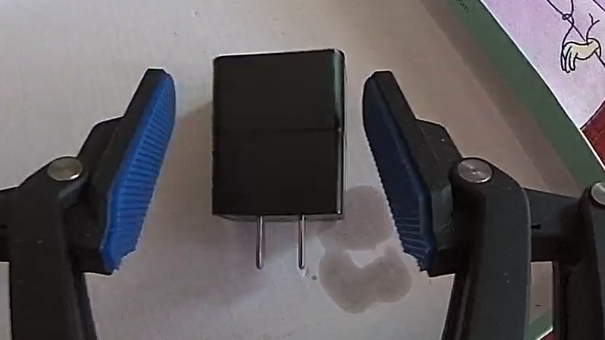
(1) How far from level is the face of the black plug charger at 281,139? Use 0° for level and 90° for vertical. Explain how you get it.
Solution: Normal (right, down, forward): (-0.07, -0.09, -0.99)
Up: (-0.13, -0.23, -0.96)
Result: 9 degrees
